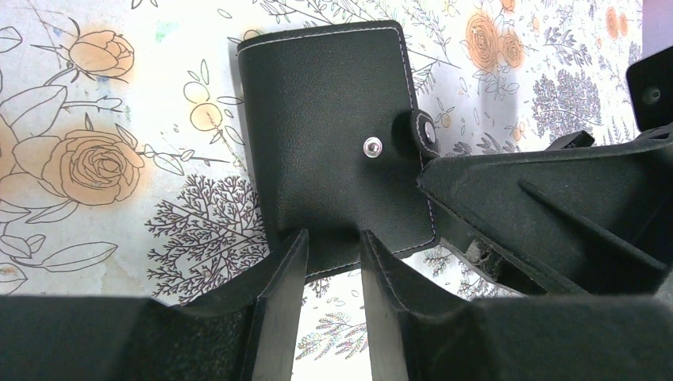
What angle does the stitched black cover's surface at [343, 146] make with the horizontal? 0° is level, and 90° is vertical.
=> 20 deg
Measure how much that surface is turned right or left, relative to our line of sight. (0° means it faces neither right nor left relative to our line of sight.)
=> 16 deg right
